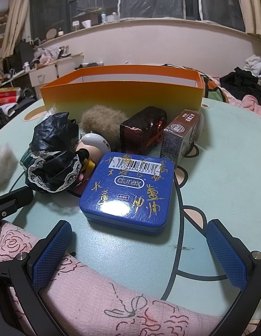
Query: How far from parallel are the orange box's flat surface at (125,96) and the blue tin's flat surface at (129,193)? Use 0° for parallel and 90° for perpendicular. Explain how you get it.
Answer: Normal (right, down, forward): [-0.25, 0.70, -0.67]
Other normal: [-0.05, -0.67, -0.74]
Result: 88°
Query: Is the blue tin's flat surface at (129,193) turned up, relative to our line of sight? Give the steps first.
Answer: Normal (right, down, forward): [-0.05, -0.67, -0.74]
Result: yes
